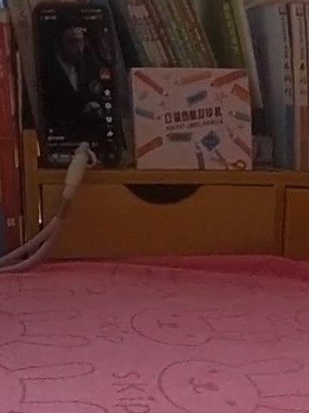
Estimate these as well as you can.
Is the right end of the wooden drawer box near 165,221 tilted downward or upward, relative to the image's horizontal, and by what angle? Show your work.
Ends: right 278,224; left 51,221
Result: Down by 1°
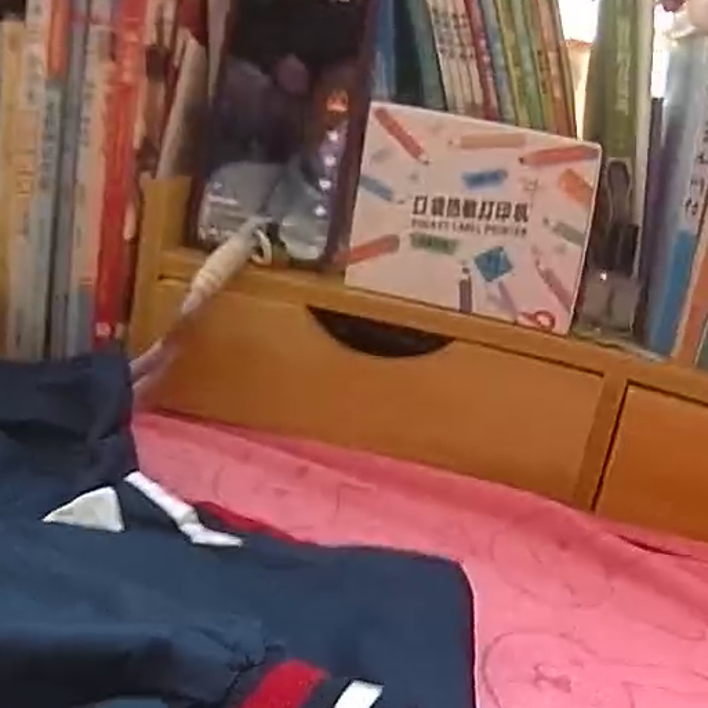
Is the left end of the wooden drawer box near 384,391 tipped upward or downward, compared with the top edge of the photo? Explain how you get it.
Ends: left 167,340; right 600,448
Result: Up
